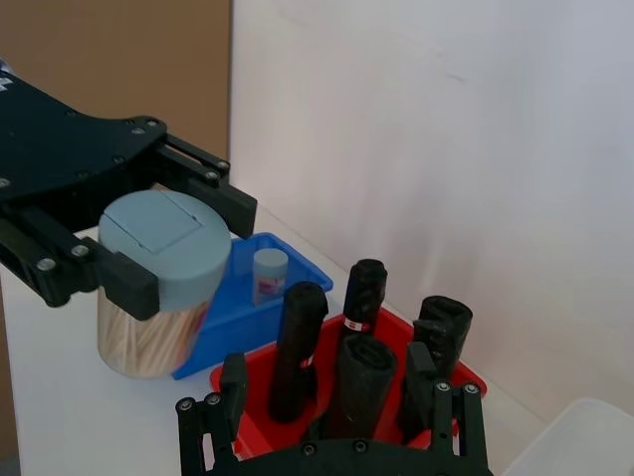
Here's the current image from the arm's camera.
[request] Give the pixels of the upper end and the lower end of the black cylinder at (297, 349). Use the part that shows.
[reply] (307, 282) and (287, 423)
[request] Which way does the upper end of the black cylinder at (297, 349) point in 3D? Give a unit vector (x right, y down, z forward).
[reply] x=0.13, y=-0.88, z=-0.46
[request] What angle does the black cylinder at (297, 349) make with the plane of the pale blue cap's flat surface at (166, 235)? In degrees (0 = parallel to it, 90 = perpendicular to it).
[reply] 70°
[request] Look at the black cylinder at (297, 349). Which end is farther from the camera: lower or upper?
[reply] lower
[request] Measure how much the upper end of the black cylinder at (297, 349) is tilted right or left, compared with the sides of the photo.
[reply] right by 8°
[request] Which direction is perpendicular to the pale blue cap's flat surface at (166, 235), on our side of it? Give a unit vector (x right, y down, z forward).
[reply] x=0.36, y=-0.68, z=-0.63
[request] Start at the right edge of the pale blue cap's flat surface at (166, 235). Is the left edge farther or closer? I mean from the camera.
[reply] closer
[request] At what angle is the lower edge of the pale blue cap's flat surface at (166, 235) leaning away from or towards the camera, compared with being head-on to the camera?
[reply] towards by 44°
